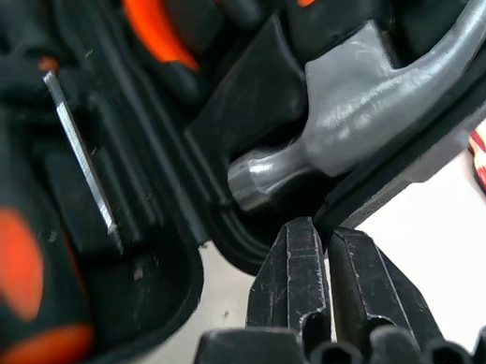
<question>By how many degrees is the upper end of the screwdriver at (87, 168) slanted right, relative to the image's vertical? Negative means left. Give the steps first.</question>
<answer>Ends: upper (46, 72); lower (123, 252)
Result: -23</answer>
